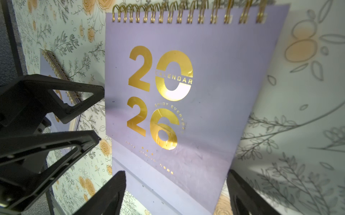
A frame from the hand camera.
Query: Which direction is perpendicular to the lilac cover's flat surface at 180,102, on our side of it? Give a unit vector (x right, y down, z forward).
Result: x=-0.55, y=0.19, z=-0.81
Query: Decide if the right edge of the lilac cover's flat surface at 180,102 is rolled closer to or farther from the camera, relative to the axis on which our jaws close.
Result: closer
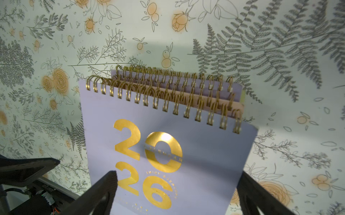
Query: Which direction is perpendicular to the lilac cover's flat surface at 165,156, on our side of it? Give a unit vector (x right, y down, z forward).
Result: x=-0.34, y=0.26, z=-0.90
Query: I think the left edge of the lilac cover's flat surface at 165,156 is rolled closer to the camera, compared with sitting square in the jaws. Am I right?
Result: no
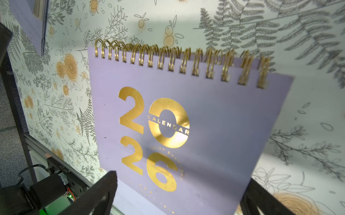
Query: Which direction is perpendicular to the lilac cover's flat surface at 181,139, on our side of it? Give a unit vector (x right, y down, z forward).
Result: x=-0.47, y=0.24, z=-0.85
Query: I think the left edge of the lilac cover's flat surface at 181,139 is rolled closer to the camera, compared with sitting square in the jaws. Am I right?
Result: no
